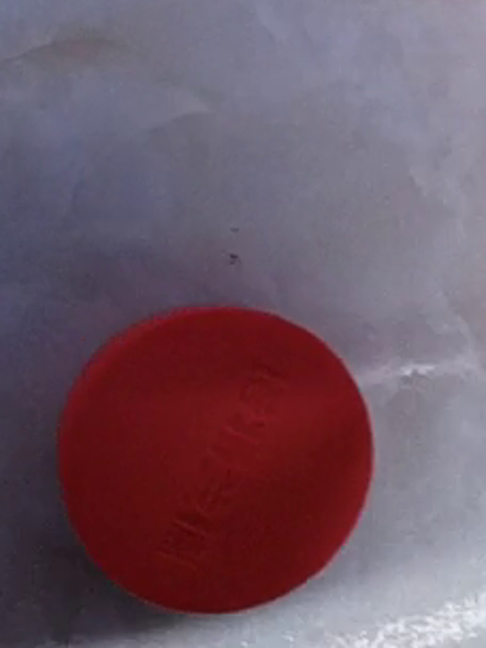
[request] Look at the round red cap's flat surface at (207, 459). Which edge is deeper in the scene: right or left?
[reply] Right
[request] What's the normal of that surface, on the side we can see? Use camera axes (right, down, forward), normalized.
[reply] [0.30, -0.03, -0.95]
